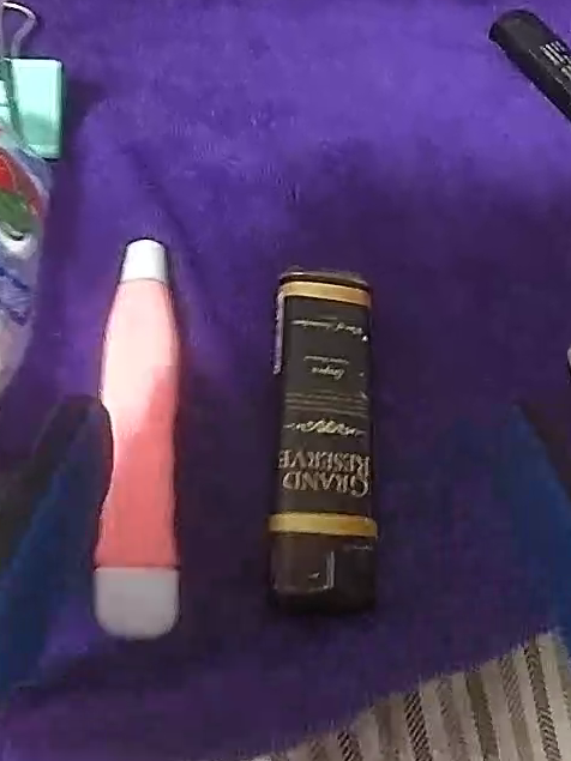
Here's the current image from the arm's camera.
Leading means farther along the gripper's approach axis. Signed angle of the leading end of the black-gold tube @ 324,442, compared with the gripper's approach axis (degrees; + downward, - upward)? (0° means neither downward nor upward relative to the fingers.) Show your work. Ends: upper 327,271; lower 321,611
Axis, lower to upper (right, down, forward): x=0.04, y=-0.93, z=0.37
Fingers: x=0.02, y=-0.47, z=0.88
Result: -40
